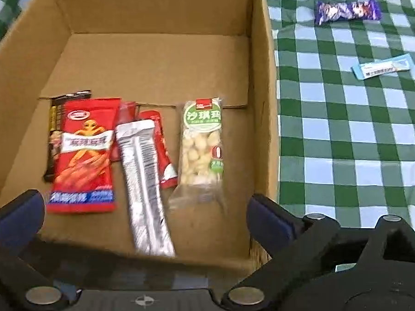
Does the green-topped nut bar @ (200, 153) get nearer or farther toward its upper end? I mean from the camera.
Farther.
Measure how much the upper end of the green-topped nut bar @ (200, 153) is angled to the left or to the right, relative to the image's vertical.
2 degrees to the right.
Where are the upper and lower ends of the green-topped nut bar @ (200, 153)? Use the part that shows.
(202, 98) and (198, 208)
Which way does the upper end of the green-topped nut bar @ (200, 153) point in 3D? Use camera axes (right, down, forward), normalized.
(0.01, -0.84, 0.54)
